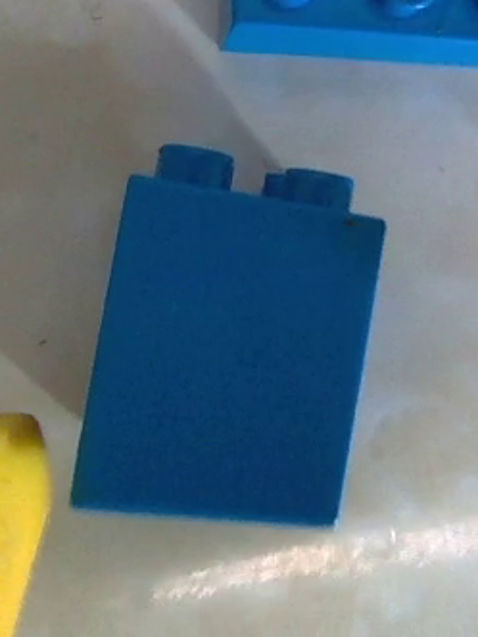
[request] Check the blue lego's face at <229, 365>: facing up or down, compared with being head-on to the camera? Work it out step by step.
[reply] Normal (right, down, forward): [0.09, 0.16, -0.98]
Result: down
